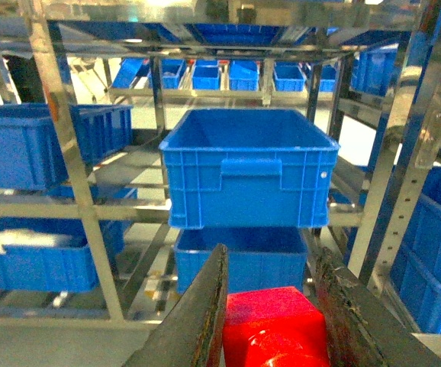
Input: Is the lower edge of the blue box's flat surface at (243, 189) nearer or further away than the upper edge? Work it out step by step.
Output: Normal (right, down, forward): (0.01, 0.41, -0.91)
Result: further away
